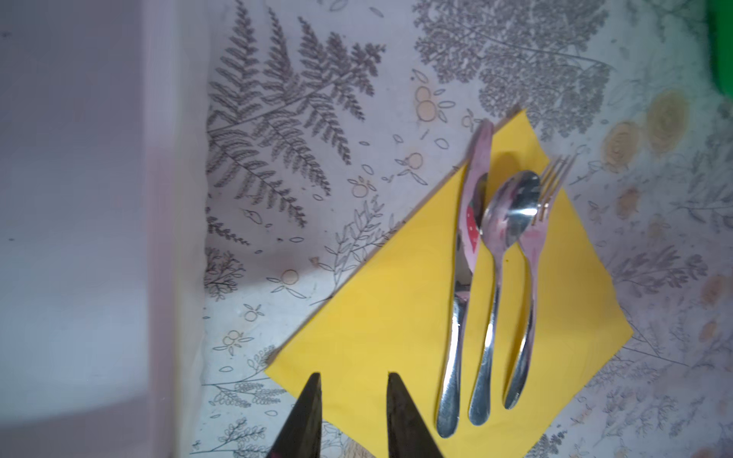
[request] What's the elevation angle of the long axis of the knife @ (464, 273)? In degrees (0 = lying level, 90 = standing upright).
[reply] 0 deg
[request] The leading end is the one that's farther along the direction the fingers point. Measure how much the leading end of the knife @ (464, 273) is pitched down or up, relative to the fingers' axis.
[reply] 74 deg up
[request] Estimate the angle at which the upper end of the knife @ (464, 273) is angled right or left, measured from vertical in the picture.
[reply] 7 deg right
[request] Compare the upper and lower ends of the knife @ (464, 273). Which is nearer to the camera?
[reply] The upper end
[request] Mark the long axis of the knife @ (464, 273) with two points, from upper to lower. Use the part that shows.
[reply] (482, 120) and (443, 437)
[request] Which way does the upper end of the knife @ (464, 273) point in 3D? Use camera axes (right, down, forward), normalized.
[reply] (0.05, -0.99, -0.15)
